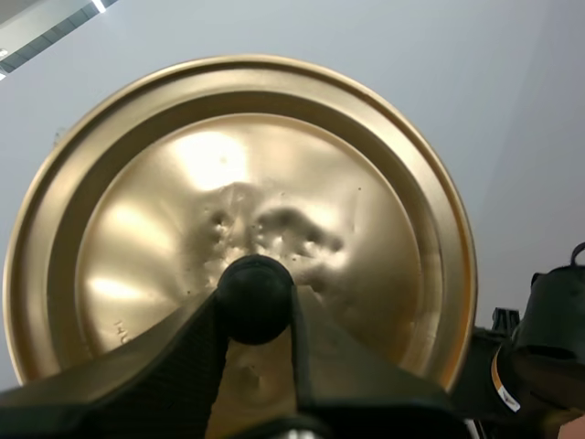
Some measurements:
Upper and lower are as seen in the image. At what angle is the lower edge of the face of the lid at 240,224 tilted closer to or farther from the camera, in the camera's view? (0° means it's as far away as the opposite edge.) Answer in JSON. {"direction": "closer", "degrees": 4}
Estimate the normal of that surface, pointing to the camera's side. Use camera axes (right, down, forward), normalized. x=0.05, y=-0.09, z=-1.00
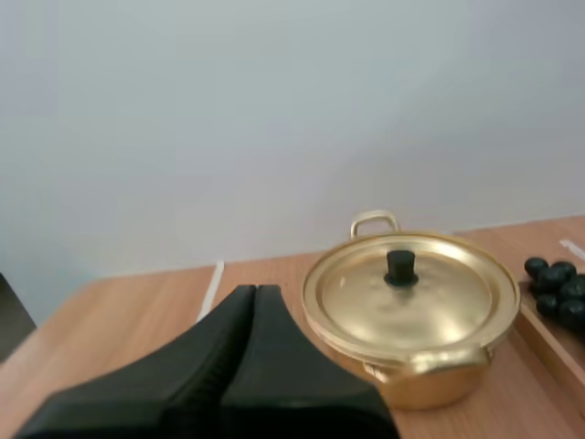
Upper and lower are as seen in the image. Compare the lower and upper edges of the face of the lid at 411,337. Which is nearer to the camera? the lower edge
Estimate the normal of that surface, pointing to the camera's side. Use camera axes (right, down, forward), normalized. x=-0.17, y=-0.90, z=-0.41
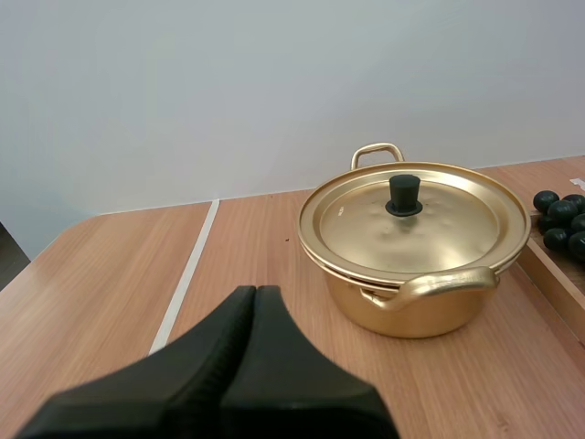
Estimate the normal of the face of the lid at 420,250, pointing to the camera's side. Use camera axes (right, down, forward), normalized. x=-0.16, y=-0.82, z=-0.54
